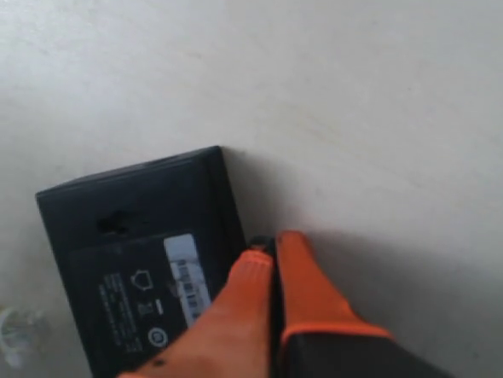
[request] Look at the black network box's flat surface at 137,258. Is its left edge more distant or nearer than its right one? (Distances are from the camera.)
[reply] more distant
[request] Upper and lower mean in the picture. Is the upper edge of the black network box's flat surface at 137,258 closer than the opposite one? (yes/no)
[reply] yes
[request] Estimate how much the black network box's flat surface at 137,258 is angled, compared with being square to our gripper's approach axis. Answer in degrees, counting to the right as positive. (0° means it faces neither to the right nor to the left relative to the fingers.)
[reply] -12
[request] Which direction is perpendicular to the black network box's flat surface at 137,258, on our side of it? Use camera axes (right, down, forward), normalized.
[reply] (-0.24, 0.22, -0.95)
